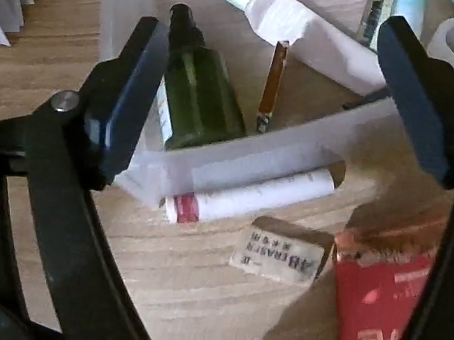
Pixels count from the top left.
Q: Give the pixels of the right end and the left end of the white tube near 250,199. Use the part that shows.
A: 333,179 and 166,211
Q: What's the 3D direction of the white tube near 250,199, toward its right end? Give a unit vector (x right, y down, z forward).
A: x=0.98, y=-0.19, z=0.02
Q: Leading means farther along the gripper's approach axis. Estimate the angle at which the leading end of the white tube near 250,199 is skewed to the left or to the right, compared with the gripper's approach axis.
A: Right by 75°
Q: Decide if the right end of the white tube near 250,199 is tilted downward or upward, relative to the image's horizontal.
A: Up
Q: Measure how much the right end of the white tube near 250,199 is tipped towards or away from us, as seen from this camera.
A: Away by 3°
